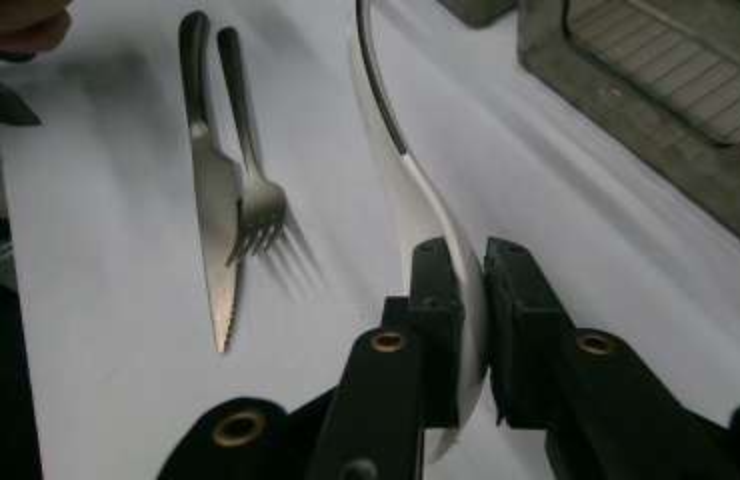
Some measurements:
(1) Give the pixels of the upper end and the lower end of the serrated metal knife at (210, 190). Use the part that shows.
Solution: (186, 12) and (233, 350)
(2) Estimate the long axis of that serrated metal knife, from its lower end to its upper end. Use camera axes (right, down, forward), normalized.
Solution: [-0.27, -0.83, 0.49]
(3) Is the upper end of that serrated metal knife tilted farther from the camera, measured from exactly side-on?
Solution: yep
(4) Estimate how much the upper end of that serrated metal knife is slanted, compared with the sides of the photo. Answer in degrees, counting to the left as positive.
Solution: 8
